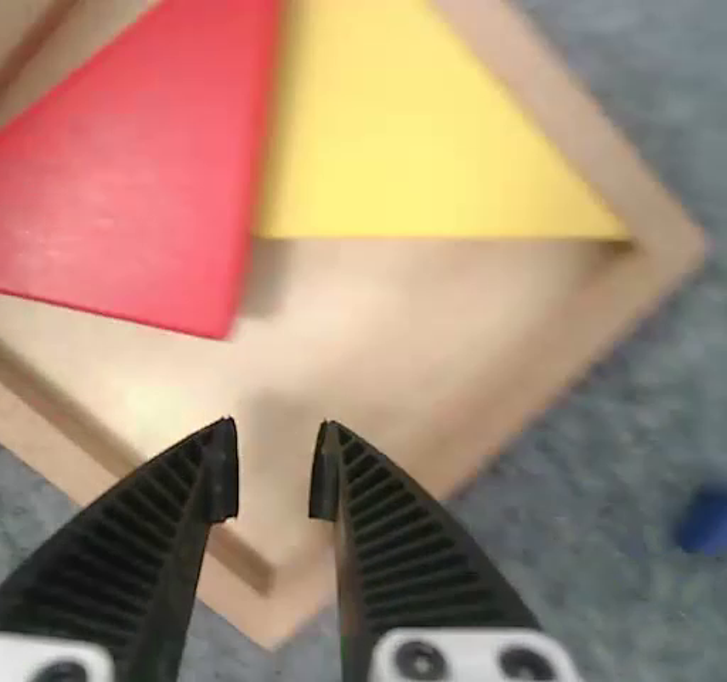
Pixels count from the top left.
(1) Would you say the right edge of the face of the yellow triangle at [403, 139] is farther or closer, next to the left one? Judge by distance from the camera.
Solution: Farther
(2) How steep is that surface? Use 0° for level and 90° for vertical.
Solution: 3°
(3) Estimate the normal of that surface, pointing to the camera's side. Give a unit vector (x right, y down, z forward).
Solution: x=0.15, y=0.23, z=-0.96
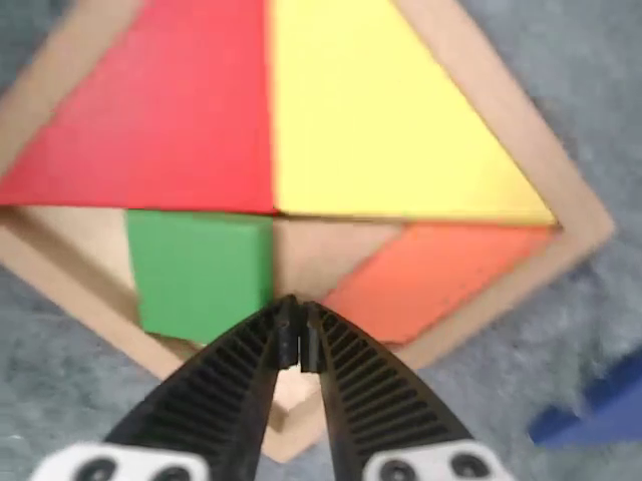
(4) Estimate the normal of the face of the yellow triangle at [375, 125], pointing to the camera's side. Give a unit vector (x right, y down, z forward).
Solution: x=0.00, y=0.37, z=-0.93
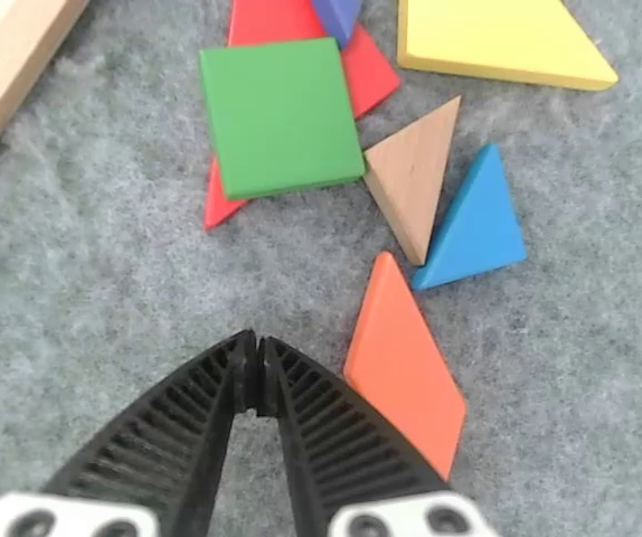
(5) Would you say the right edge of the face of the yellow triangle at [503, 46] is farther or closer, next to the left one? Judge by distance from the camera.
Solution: Farther
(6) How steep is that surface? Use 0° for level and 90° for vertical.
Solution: 1°
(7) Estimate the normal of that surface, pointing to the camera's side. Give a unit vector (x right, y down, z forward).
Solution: x=0.24, y=-0.04, z=-0.97
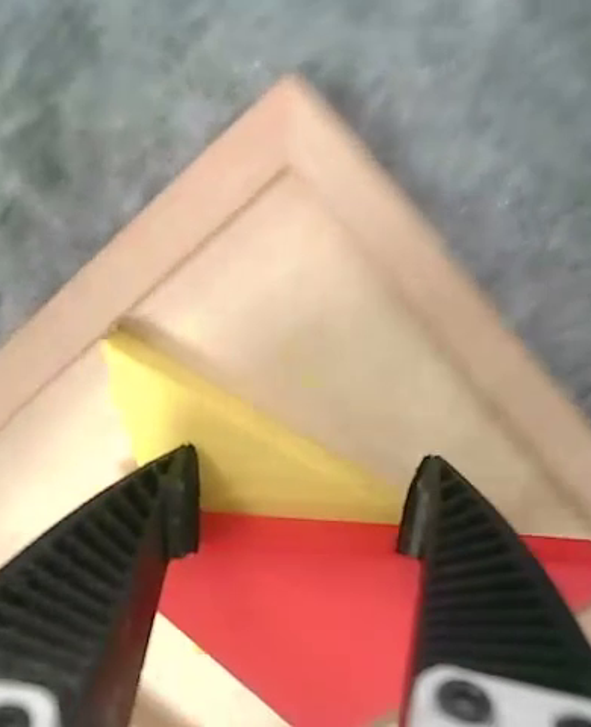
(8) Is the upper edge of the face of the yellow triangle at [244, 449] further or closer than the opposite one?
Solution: Closer
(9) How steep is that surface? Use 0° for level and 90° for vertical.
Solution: 10°
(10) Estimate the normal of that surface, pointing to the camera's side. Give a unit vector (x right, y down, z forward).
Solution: x=-0.01, y=0.52, z=-0.85
